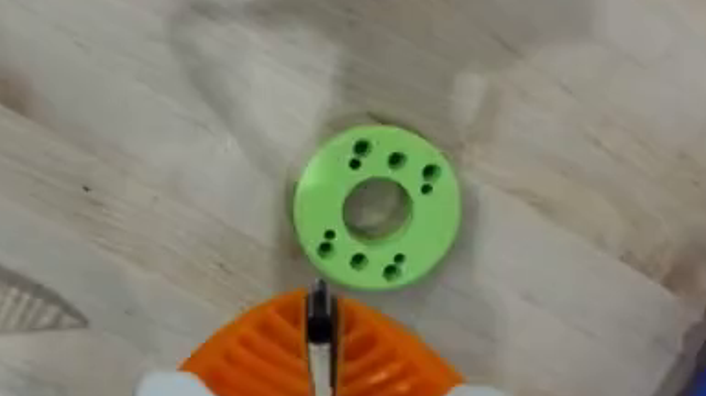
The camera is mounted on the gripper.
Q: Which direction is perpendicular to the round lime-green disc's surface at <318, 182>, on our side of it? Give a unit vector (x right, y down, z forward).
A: [0.07, 0.18, -0.98]
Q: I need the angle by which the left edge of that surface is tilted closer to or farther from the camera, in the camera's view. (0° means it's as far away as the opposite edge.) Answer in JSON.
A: {"direction": "closer", "degrees": 1}
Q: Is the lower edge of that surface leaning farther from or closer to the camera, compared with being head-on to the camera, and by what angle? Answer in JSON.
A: {"direction": "farther", "degrees": 9}
